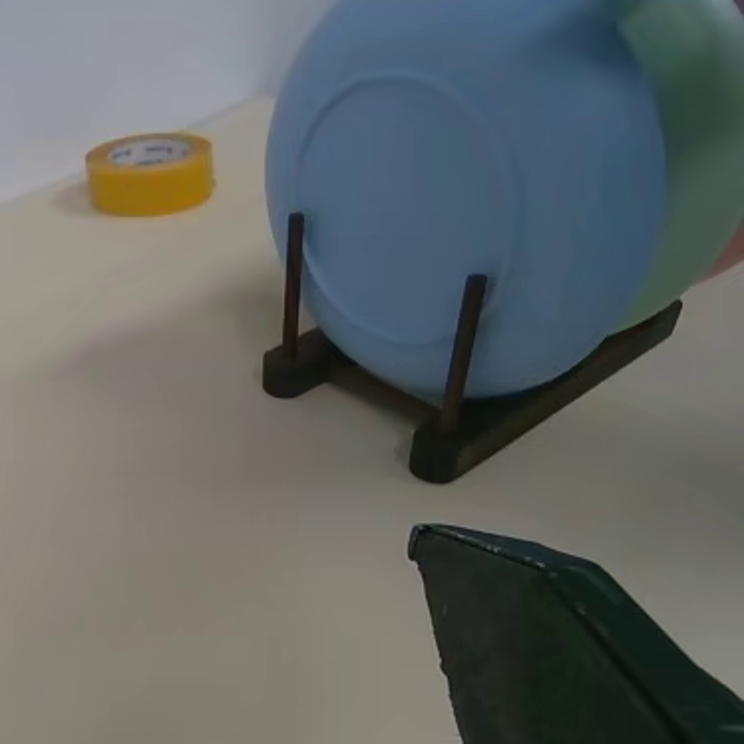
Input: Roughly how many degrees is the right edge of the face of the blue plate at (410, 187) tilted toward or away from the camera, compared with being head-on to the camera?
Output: 34° toward the camera.
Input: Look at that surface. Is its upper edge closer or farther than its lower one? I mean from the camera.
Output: Closer.
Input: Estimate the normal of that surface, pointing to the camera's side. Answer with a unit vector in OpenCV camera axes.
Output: x=-0.58, y=0.37, z=-0.73
